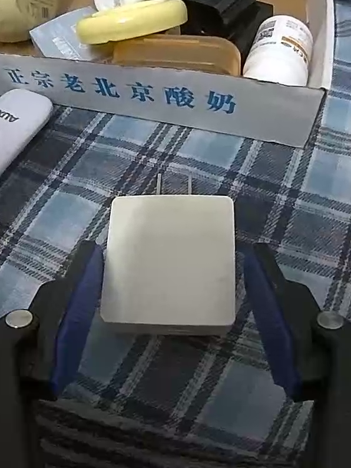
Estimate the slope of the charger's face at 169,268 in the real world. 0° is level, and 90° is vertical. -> 1 degree.
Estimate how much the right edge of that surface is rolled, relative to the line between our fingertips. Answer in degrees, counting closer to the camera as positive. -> 4
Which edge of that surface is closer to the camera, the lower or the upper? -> The lower edge.
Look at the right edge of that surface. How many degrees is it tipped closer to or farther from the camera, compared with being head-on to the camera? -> 4 degrees closer to the camera.
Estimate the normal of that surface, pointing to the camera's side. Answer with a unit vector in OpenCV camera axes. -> (-0.05, -0.42, -0.90)
